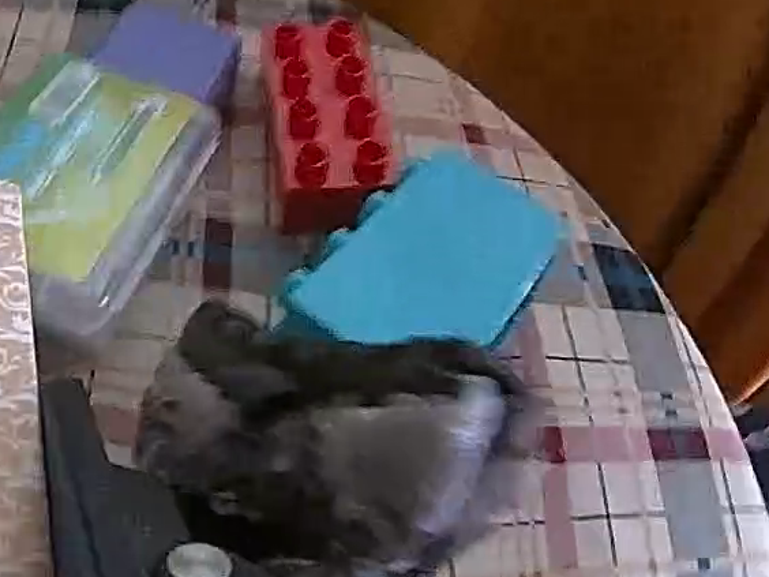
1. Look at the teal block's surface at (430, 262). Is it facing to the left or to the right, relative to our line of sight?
to the right
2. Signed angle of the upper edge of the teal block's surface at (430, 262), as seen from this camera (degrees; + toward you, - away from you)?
-39
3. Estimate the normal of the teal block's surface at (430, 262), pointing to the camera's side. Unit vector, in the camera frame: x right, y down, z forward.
[0.21, -0.58, -0.78]
